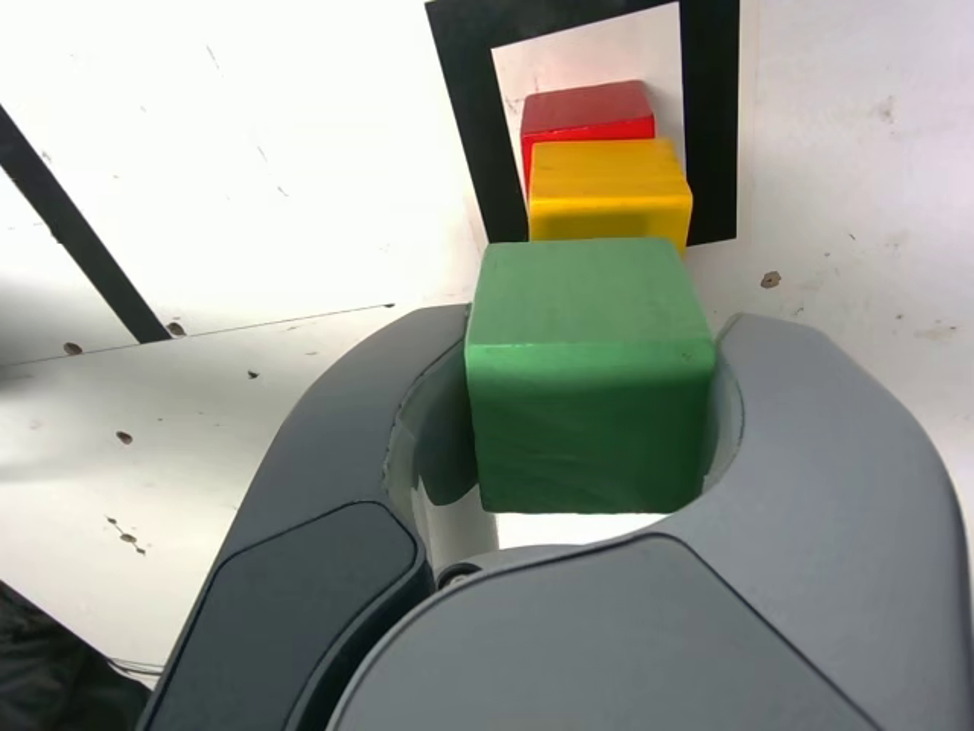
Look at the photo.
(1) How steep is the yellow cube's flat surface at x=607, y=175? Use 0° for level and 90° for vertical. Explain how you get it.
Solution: Normal (right, down, forward): (-0.07, -0.76, -0.64)
Up: (-0.09, 0.64, -0.76)
Result: 90 deg.
